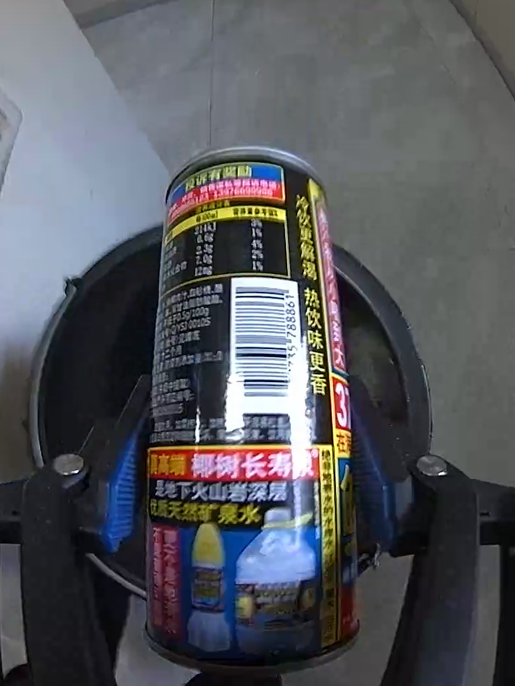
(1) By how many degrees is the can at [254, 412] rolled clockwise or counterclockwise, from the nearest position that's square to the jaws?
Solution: 4° counterclockwise.
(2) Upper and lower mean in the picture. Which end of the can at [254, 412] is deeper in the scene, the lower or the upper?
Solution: The upper end.
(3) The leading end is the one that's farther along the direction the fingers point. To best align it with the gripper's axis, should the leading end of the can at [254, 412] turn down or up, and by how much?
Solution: Turn it 48° down.
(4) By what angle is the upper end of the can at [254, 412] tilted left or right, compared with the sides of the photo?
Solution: 3° left.
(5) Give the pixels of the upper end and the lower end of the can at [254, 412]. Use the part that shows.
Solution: [240, 147] and [268, 670]
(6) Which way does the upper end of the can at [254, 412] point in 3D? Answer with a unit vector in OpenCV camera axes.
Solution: [-0.06, -0.95, 0.31]
